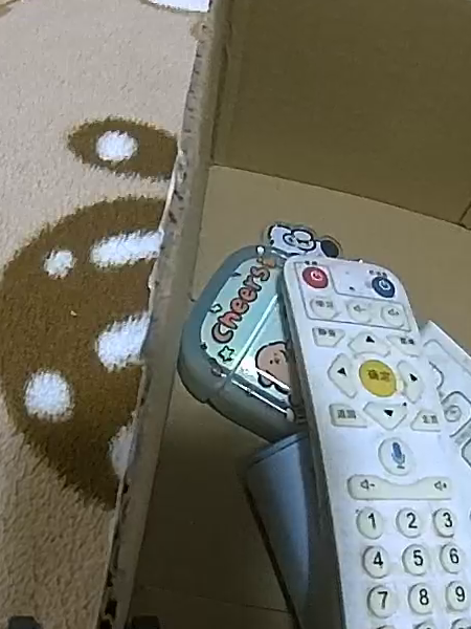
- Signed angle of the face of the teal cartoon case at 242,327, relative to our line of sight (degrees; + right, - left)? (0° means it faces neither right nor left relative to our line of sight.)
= 6
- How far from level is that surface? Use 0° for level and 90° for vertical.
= 8 deg
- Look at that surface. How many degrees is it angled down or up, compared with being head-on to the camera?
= 27 deg up
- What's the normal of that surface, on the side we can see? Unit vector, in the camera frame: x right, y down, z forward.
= (0.08, -0.46, -0.88)
